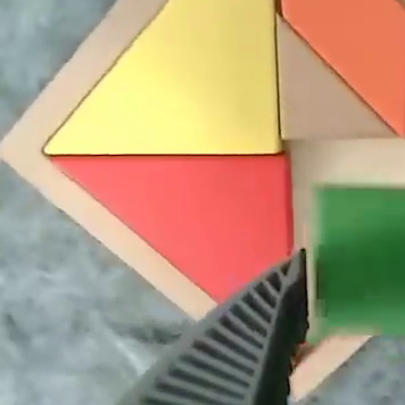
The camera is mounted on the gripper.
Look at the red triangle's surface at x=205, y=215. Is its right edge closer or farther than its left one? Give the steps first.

Normal (right, down, forward): [-0.30, 0.26, -0.92]
Result: Closer.

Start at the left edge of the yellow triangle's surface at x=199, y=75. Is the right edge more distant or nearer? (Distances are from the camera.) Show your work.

Normal (right, down, forward): [-0.30, 0.23, -0.92]
Result: Nearer.

